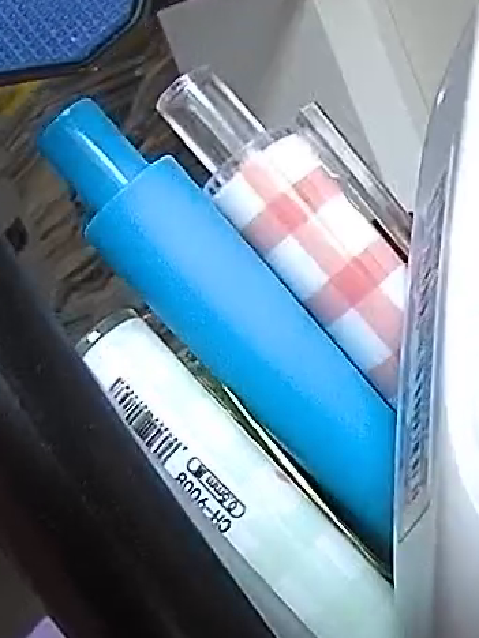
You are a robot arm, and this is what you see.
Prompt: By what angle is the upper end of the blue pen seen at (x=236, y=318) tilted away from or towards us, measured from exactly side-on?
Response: towards by 2 deg

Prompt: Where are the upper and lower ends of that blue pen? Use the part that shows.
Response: (x=63, y=110) and (x=421, y=530)

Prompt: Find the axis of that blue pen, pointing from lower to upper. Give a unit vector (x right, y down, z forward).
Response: x=-0.66, y=-0.75, z=-0.03

